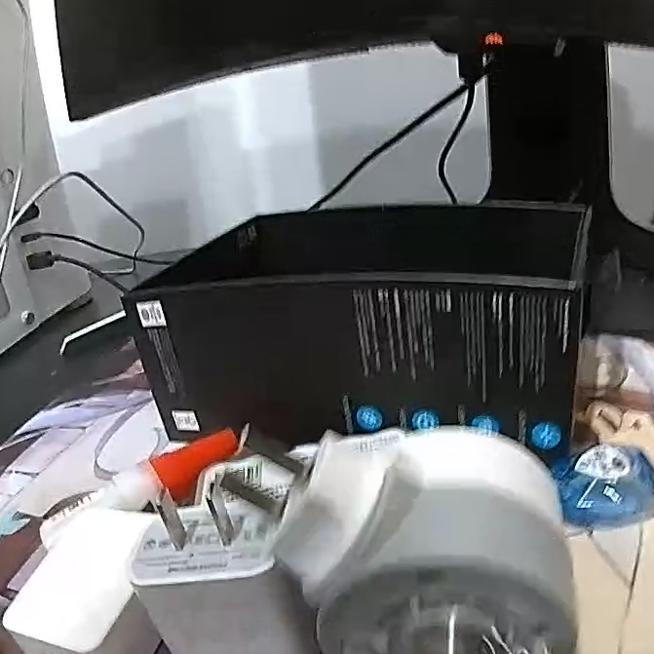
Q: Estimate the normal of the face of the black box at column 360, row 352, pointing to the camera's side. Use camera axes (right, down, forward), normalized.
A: x=-0.40, y=0.40, z=-0.83
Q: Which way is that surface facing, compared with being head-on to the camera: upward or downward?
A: Down.
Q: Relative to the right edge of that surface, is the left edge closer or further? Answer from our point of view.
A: Further.
